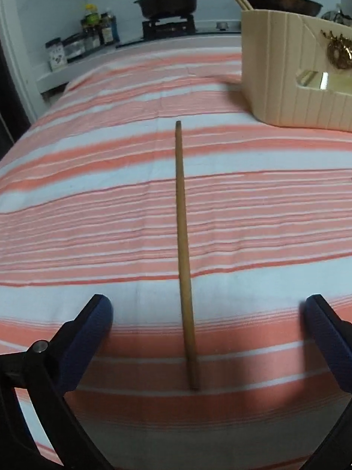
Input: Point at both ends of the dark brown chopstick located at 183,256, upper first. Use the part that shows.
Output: 178,120 and 194,390
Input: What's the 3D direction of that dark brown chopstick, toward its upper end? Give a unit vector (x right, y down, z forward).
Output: [-0.03, -0.81, 0.59]
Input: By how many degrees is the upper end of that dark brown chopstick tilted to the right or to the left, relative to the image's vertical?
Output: left by 3°
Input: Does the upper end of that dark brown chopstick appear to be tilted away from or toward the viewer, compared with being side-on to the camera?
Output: away
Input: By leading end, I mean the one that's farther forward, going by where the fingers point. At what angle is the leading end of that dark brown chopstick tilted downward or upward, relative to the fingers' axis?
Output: up by 38°
